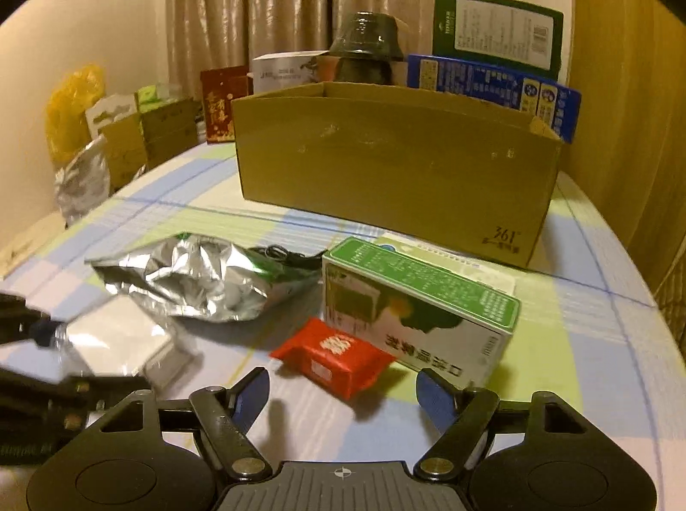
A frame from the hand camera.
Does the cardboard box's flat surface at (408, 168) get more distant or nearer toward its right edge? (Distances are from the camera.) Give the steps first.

Normal (right, down, forward): x=-0.43, y=0.52, z=-0.73
Result: nearer

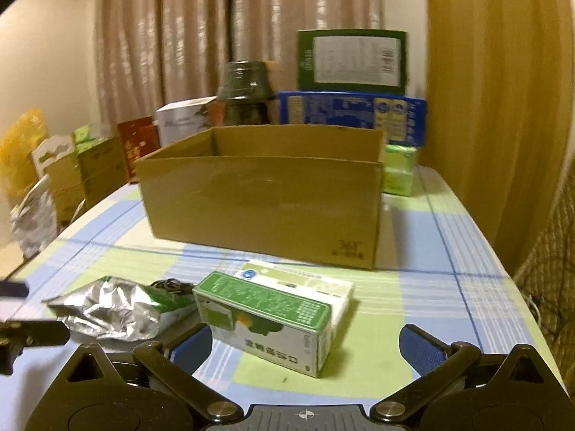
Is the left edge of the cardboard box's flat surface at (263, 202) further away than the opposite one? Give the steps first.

Normal (right, down, forward): x=-0.32, y=0.46, z=-0.83
Result: yep

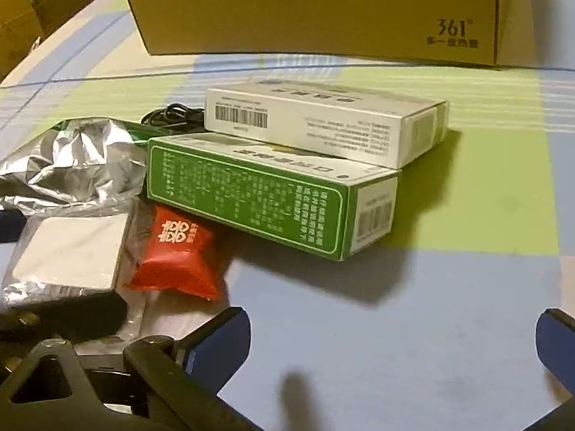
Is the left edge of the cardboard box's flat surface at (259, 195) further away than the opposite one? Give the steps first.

Normal (right, down, forward): x=-0.56, y=0.15, z=-0.82
Result: yep

